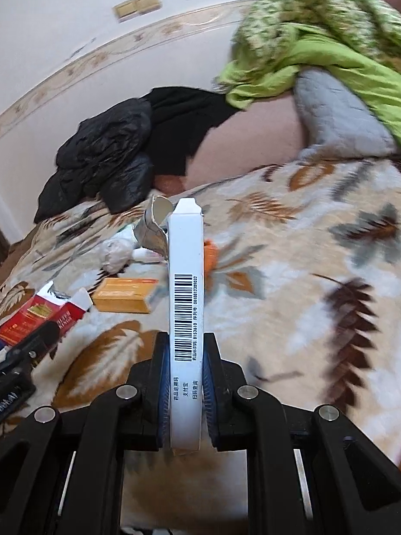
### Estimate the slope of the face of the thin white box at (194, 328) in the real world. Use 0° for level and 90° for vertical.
55°

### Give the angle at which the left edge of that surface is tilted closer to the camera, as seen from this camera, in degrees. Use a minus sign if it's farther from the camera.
2

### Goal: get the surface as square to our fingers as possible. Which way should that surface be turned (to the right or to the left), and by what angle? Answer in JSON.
{"turn": "right", "degrees": 1}

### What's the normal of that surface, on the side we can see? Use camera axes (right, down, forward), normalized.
[0.05, -0.05, -1.00]

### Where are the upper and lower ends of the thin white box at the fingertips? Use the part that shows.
(187, 197) and (185, 450)

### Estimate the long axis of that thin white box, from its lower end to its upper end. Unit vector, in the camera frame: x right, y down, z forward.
[0.01, -1.00, 0.04]

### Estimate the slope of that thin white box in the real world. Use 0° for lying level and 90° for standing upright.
48°

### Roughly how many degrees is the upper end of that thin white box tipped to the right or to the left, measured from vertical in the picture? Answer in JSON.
{"direction": "right", "degrees": 1}

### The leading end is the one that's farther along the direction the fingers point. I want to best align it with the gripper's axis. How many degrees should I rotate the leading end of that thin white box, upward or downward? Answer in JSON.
{"turn": "down", "degrees": 74}

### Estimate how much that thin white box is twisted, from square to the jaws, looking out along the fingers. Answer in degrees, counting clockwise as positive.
0

